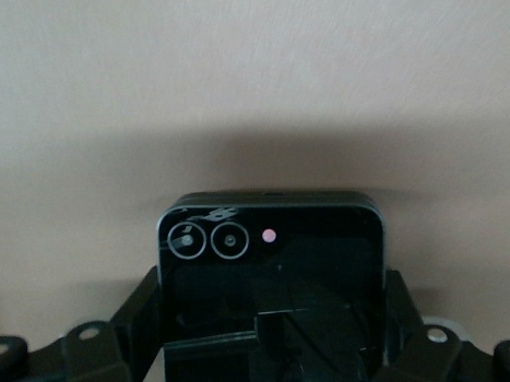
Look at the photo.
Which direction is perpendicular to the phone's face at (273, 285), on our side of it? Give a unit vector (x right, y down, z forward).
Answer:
(-0.11, 0.15, -0.98)
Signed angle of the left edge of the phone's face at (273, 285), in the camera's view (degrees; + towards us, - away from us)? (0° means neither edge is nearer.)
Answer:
-4
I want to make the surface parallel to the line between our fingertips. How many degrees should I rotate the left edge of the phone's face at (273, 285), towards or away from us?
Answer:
0 degrees
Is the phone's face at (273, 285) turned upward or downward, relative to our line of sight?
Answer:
down
